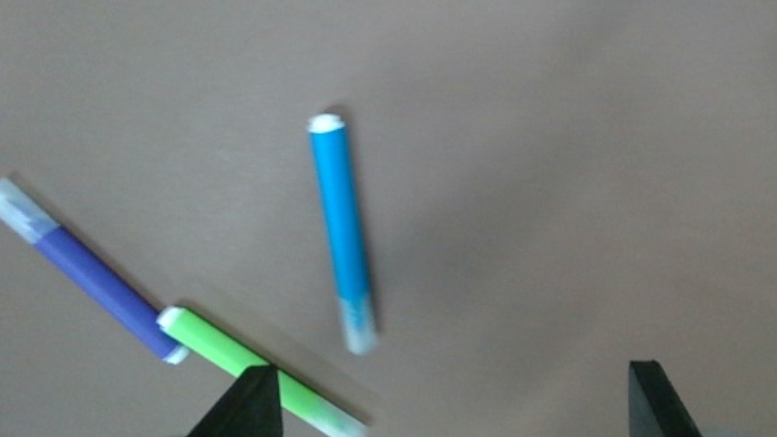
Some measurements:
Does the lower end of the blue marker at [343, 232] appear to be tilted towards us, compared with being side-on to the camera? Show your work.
Ends: lower [364, 353]; upper [324, 113]
Axis, upper to lower (right, down, forward): x=0.12, y=0.89, z=0.44
Result: no

